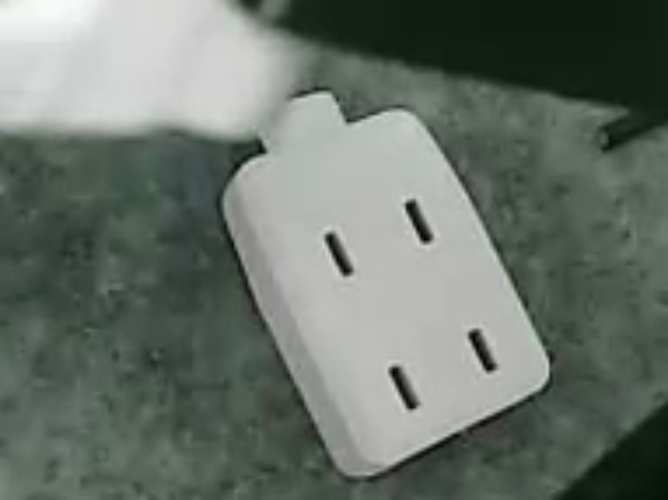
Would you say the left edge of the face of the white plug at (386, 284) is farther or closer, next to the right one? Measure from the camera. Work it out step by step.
Normal (right, down, forward): (0.19, -0.24, -0.95)
Result: Closer

